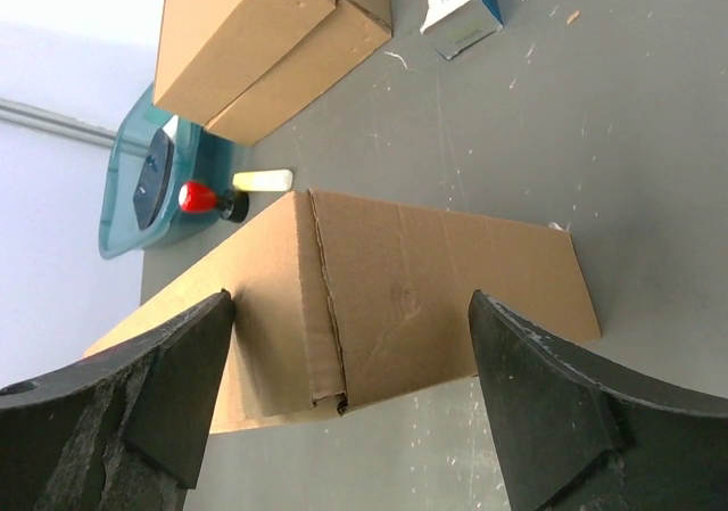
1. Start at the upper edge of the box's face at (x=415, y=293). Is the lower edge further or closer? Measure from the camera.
Closer
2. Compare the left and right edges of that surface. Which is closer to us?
The left edge
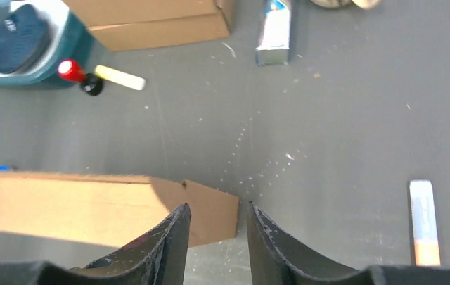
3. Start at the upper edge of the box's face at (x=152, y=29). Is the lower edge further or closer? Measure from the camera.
Further
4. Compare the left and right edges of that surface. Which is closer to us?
The right edge
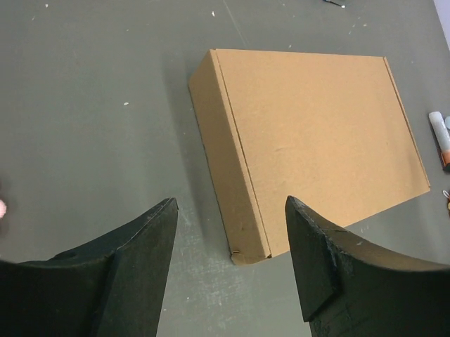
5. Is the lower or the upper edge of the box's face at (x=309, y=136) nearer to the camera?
The lower edge
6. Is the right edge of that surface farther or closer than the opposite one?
Farther
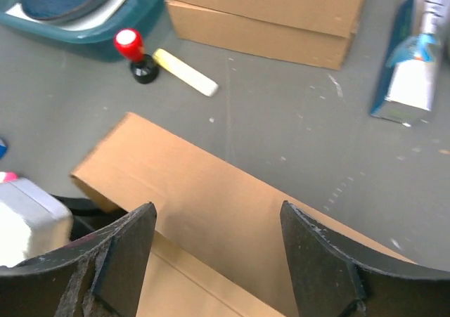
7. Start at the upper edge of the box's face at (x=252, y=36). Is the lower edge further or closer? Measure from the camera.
Further
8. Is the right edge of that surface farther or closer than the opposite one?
Closer
